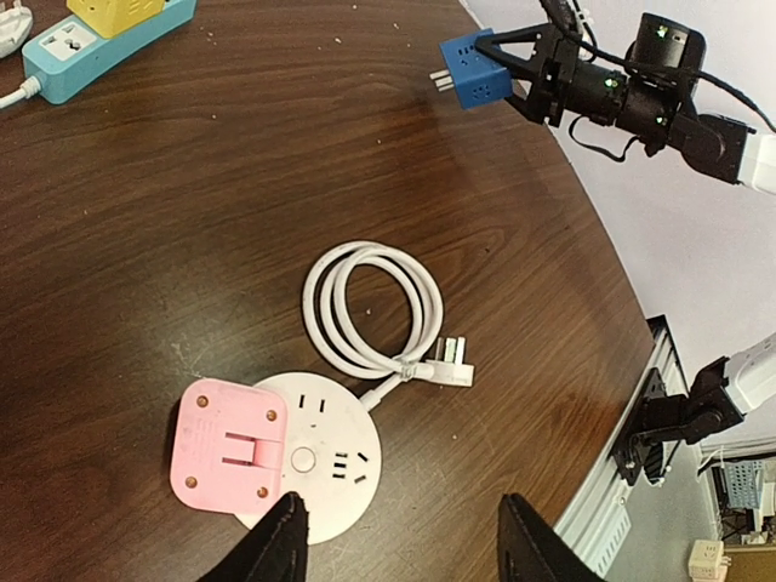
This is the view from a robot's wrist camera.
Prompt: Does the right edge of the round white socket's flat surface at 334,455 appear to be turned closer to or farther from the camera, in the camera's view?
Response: farther from the camera

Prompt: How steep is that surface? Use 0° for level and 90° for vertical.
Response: 0 deg

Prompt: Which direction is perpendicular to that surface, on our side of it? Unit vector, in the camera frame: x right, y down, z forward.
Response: x=0.52, y=-0.30, z=-0.80

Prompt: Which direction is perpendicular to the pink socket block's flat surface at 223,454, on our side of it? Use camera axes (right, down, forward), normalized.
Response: x=0.52, y=-0.30, z=-0.80

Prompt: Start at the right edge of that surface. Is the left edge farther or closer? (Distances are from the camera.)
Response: closer

